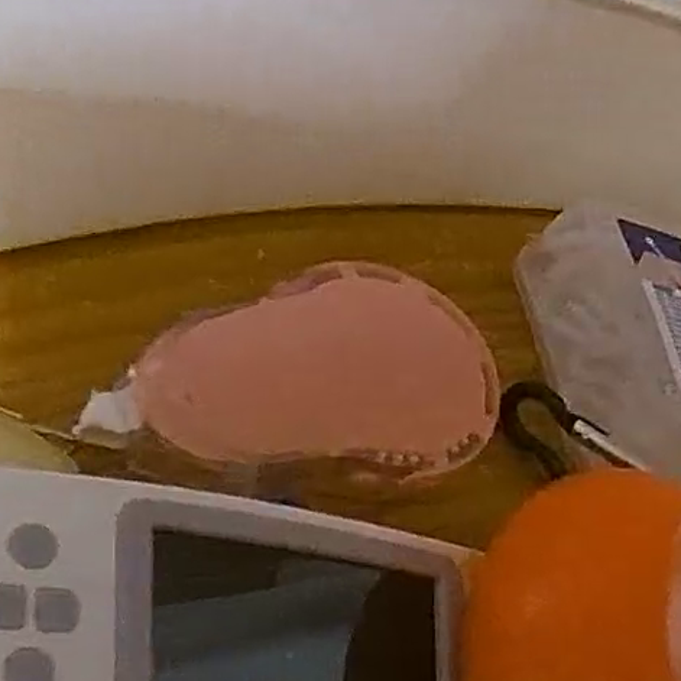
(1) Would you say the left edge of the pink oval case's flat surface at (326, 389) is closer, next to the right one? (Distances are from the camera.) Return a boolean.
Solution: true
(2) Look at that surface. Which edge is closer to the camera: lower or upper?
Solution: lower
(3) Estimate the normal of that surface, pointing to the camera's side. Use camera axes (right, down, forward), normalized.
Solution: (0.33, -0.50, -0.80)
